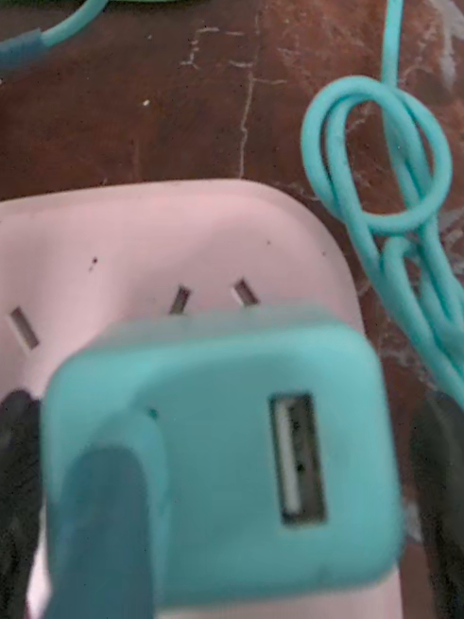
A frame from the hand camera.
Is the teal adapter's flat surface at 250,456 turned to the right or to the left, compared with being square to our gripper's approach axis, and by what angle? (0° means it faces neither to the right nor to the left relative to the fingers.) 1 degree to the right
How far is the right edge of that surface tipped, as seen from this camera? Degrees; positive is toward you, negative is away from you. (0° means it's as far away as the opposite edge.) -4
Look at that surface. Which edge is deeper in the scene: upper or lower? The lower edge
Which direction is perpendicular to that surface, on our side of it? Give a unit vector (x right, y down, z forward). [0.04, 0.11, -0.99]
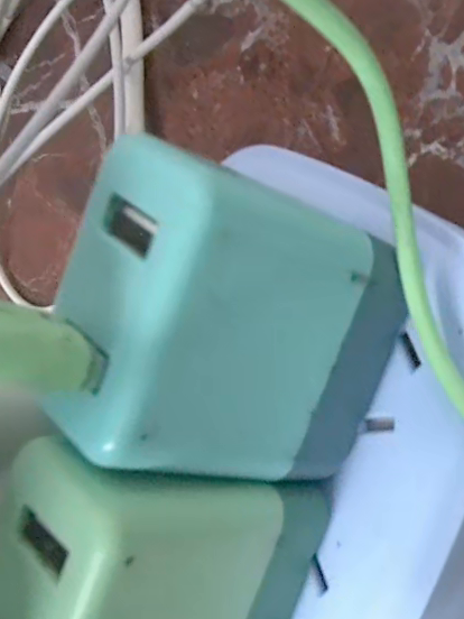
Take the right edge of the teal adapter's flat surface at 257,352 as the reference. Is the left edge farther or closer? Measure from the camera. Closer
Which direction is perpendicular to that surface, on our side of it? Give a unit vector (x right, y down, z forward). [0.45, 0.38, -0.81]
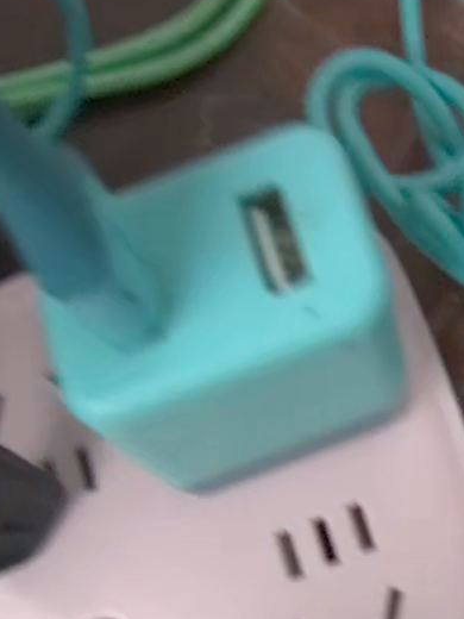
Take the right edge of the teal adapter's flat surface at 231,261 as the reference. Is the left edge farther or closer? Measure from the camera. Farther
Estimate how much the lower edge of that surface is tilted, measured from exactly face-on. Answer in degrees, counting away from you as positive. -24
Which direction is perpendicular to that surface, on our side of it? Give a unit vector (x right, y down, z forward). [-0.21, -0.34, -0.92]
